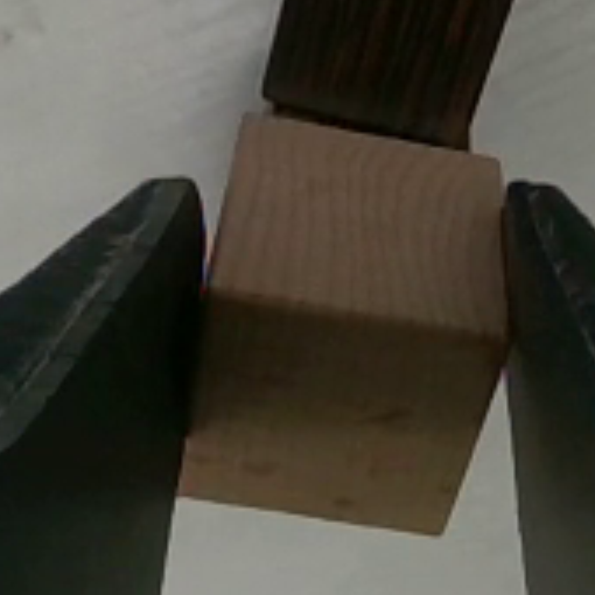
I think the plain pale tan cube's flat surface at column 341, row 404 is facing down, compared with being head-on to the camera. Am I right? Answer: Yes.
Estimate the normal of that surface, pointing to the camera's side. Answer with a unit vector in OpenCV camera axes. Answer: [-0.05, 0.61, -0.79]
